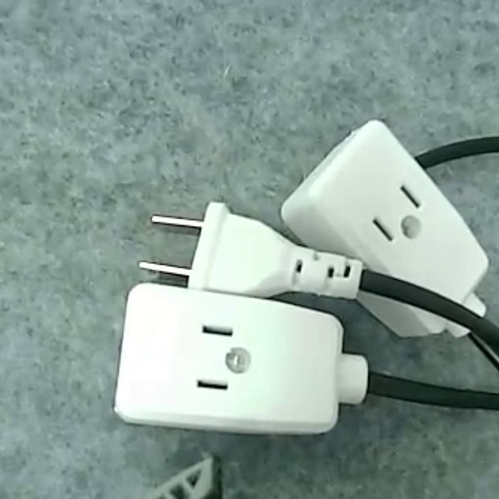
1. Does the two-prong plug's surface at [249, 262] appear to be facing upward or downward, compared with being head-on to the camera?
up
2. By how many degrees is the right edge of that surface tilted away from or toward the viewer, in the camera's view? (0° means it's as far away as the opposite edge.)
3° toward
